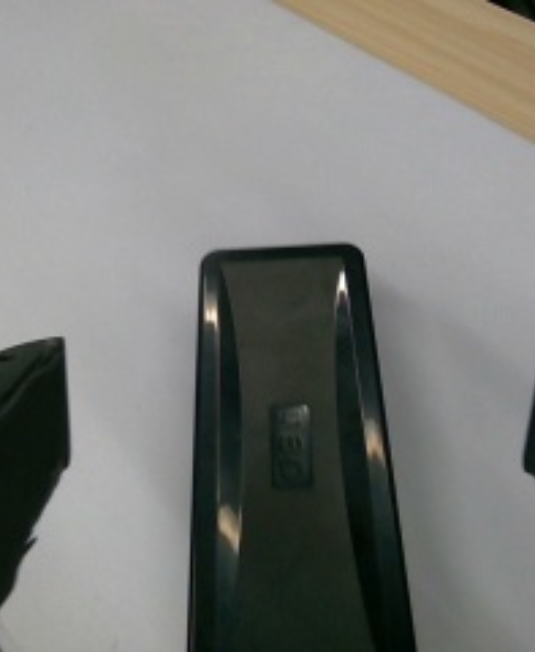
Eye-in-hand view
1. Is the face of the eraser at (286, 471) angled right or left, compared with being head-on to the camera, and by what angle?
left by 1°
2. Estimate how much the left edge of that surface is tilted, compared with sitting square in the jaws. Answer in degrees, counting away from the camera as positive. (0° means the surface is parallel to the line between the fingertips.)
5
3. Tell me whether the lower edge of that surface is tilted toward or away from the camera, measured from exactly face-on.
toward
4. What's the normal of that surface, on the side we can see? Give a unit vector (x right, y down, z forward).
x=-0.04, y=-0.48, z=-0.87
